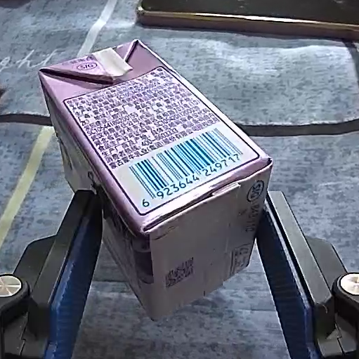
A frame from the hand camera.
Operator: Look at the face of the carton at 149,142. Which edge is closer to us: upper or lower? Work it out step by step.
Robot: Normal (right, down, forward): [-0.05, -0.64, -0.77]
Result: The lower edge
